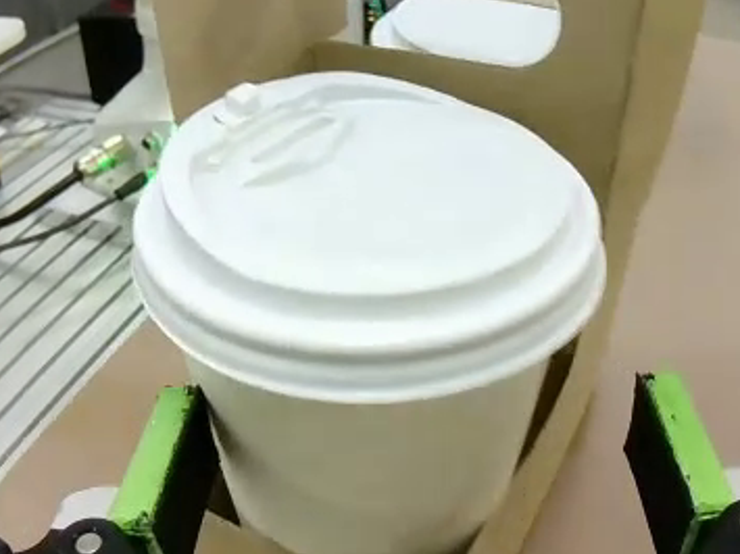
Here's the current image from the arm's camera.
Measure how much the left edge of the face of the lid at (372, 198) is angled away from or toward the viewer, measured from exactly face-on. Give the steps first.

Normal (right, down, forward): (-0.04, -0.79, -0.62)
Result: 4 degrees away

